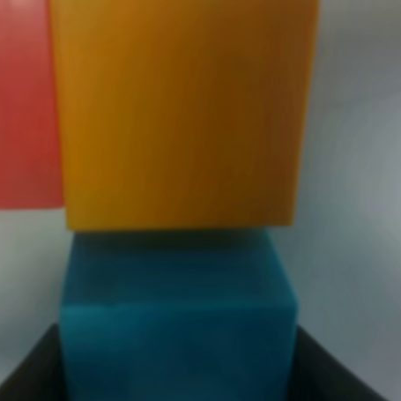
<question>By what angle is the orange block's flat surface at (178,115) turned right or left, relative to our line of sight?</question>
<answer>7° right</answer>
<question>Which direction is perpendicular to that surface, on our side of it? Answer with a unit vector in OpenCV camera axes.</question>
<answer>(0.16, 0.28, -0.95)</answer>
